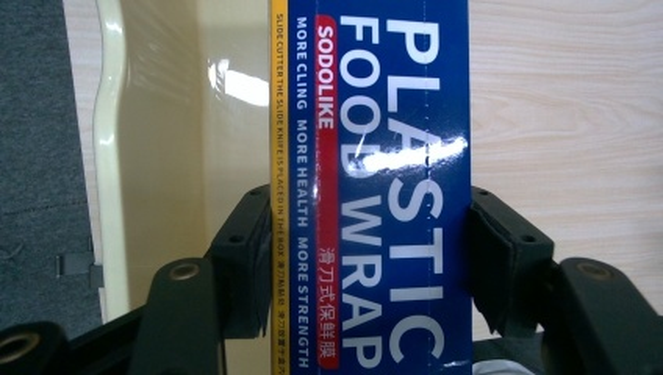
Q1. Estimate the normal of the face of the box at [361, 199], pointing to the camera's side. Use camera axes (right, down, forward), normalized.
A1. [0.10, -0.04, -0.99]

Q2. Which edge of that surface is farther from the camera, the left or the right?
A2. the right edge

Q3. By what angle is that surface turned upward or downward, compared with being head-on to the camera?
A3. 0°

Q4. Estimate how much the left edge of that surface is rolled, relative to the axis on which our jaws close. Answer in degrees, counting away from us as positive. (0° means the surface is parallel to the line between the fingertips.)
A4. -6

